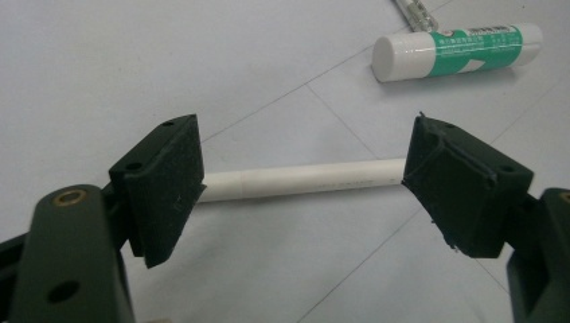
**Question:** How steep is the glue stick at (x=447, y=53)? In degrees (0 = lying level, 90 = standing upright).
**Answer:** 2°.

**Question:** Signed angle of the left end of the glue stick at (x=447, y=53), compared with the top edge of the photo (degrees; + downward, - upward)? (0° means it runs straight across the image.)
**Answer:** 7

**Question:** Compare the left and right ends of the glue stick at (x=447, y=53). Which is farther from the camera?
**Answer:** Right.

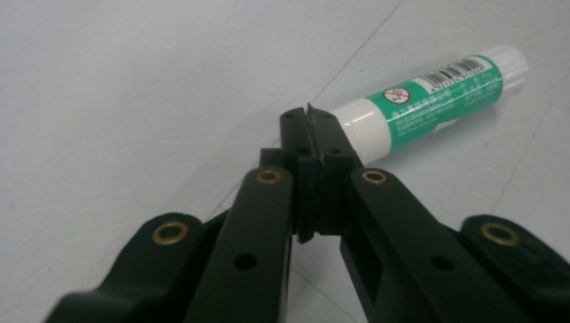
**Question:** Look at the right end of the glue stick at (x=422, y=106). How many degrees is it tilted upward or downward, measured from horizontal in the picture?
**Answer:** 24° up.

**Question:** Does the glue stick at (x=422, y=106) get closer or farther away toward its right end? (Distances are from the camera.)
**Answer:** Farther away.

